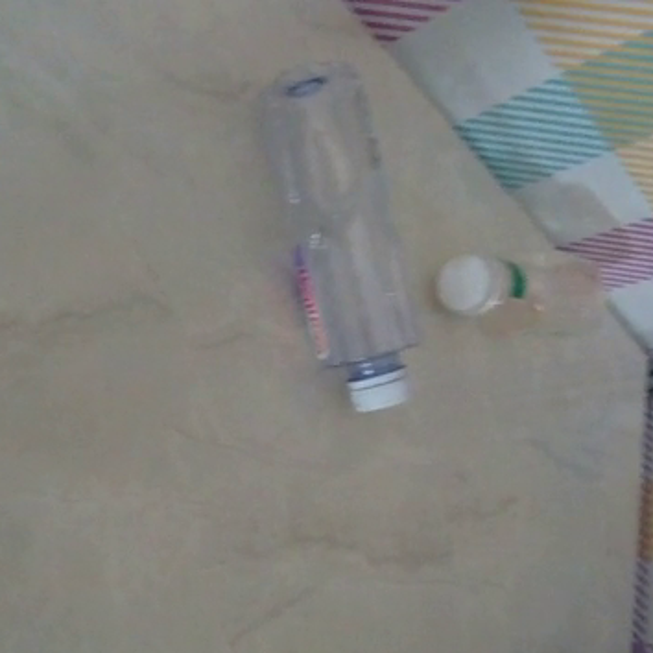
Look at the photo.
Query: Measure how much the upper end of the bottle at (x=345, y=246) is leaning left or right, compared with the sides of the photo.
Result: Left by 12°
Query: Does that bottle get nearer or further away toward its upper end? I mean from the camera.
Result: Further away
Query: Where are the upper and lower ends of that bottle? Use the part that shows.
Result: (x=305, y=67) and (x=380, y=409)
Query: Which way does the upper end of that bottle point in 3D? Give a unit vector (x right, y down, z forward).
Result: [-0.22, -0.96, 0.15]
